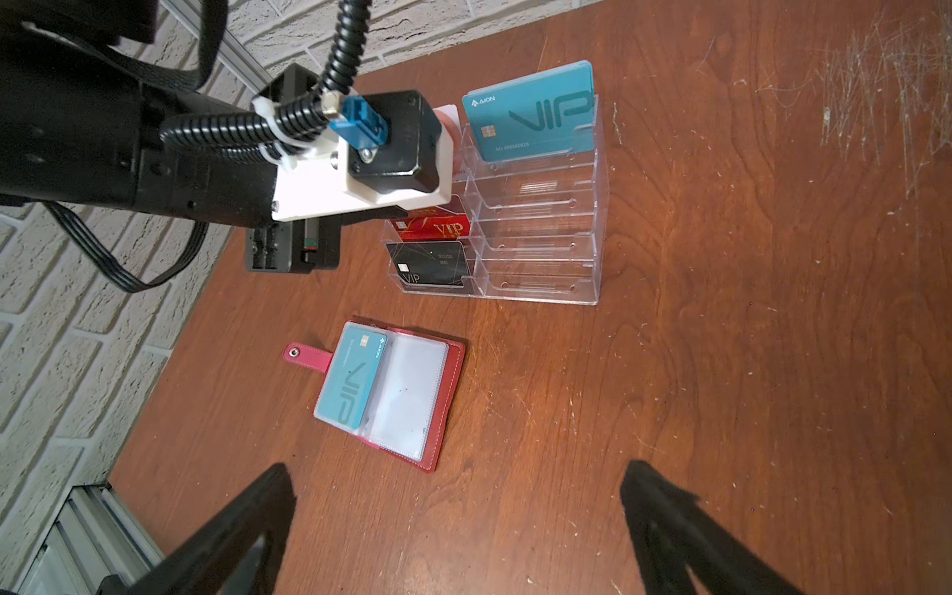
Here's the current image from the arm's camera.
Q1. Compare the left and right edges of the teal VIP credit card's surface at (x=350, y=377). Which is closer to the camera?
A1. The right edge.

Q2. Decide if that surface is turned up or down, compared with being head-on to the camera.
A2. Up.

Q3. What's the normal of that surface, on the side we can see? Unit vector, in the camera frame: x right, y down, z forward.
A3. [-0.36, -0.37, -0.86]

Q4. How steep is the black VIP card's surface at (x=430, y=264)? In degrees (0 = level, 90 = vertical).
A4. 61°.

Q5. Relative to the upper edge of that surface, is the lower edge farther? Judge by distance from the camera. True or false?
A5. True.

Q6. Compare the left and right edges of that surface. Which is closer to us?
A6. The right edge.

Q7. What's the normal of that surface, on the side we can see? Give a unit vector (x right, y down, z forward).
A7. [-0.35, 0.63, -0.70]

